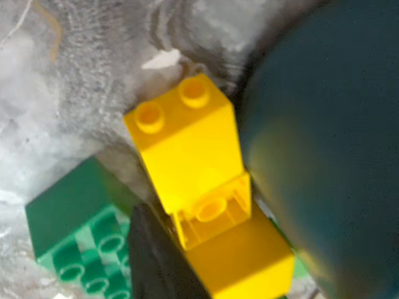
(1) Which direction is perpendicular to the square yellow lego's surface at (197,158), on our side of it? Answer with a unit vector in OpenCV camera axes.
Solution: [0.50, 0.71, -0.49]
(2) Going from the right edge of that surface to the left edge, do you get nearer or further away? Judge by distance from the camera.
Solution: Nearer
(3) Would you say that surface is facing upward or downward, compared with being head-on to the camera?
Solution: Down
